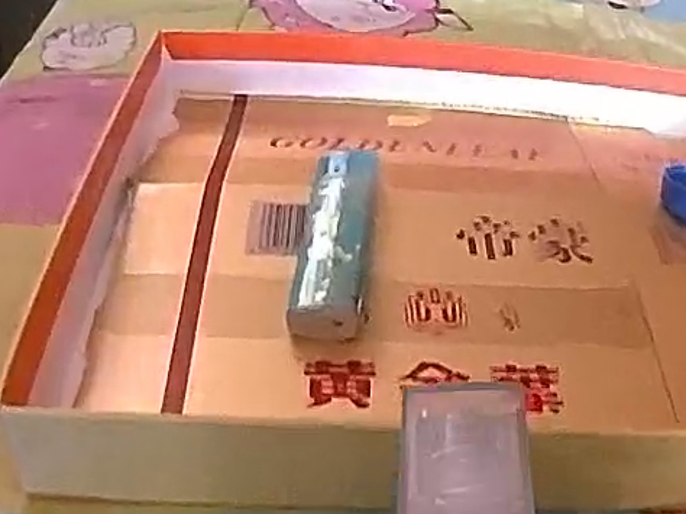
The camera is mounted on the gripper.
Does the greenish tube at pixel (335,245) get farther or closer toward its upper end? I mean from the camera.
Farther.
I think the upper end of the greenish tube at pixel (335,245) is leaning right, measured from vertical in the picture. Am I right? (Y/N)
Y
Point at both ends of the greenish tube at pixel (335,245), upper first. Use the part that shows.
(350,149) and (321,340)
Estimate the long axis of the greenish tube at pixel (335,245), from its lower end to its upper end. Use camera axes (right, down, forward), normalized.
x=0.09, y=-0.66, z=0.74
